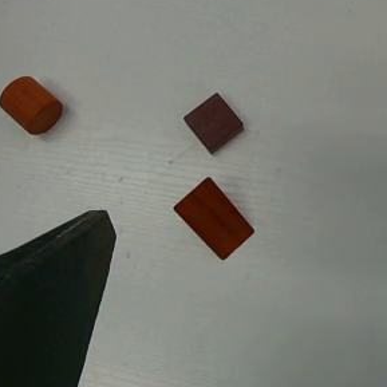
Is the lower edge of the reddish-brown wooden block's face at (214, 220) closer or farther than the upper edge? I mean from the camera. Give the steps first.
Normal (right, down, forward): x=0.42, y=0.34, z=-0.84
Result: Farther
